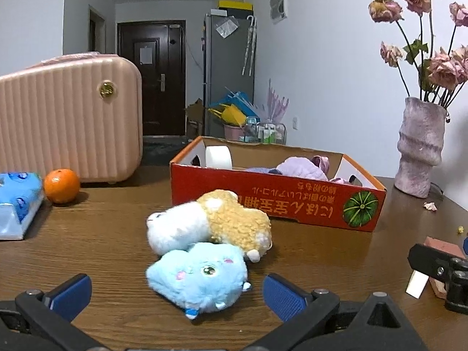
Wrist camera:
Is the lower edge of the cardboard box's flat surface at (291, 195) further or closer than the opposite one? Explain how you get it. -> Normal (right, down, forward): x=-0.08, y=0.35, z=-0.93
Result: further
